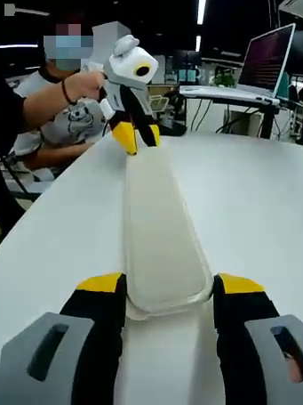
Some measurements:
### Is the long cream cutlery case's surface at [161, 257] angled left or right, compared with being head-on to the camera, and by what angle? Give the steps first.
Normal (right, down, forward): (-0.10, -0.75, -0.65)
Result: left by 5 degrees

